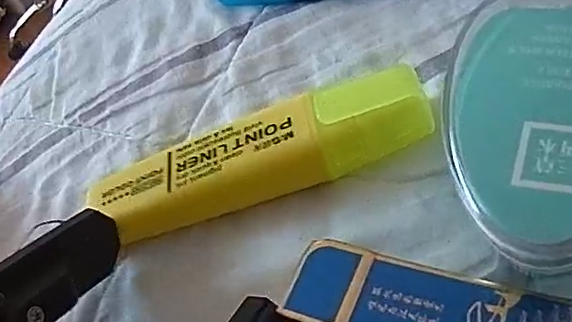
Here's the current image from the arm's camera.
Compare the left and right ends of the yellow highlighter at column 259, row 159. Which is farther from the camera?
left

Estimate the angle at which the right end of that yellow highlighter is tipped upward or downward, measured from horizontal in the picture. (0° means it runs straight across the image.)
21 degrees up

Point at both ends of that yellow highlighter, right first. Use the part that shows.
column 428, row 96 and column 94, row 225

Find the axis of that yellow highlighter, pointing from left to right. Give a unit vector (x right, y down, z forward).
x=0.92, y=-0.34, z=-0.20

